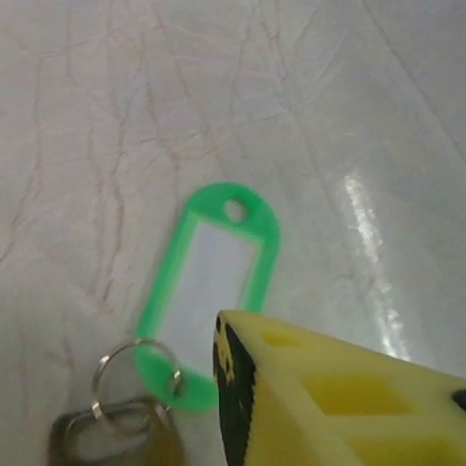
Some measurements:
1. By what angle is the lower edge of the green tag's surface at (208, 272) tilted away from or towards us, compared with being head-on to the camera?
11 degrees towards us.
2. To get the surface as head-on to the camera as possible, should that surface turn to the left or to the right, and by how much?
Turn it 17 degrees to the left.
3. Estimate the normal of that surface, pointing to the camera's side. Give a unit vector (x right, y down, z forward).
(0.32, -0.25, -0.91)
